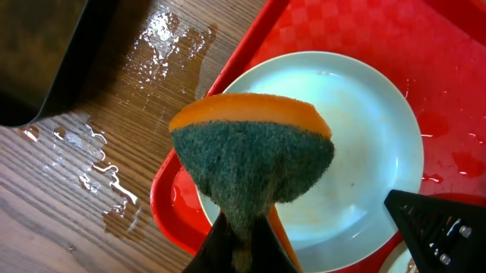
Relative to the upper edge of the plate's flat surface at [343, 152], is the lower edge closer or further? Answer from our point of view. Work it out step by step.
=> Normal (right, down, forward): [-0.04, 0.15, -0.99]
Result: further
